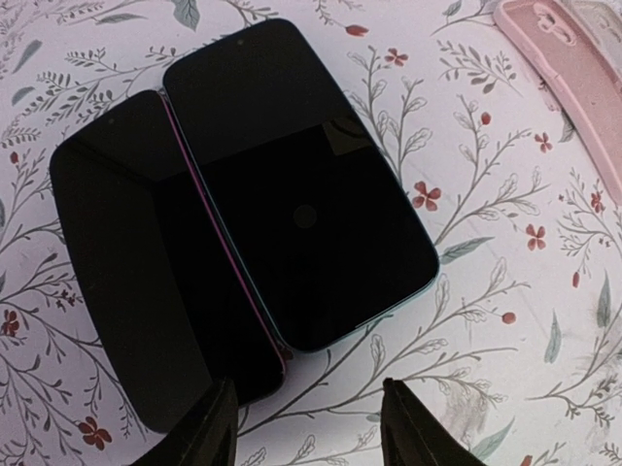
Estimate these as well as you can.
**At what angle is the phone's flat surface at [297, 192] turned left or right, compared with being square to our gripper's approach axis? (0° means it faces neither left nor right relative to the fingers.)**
Right by 1°.

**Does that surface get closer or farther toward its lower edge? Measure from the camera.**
Closer.

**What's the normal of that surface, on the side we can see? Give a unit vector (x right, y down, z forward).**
[0.02, -0.14, -0.99]

